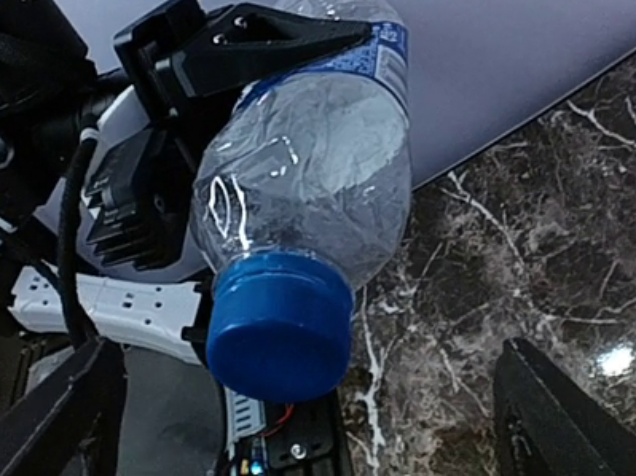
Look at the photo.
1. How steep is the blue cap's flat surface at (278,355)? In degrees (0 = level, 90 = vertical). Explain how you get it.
Normal (right, down, forward): x=-0.04, y=0.59, z=-0.81
Up: x=-0.51, y=-0.55, z=-0.66
Result: 77°
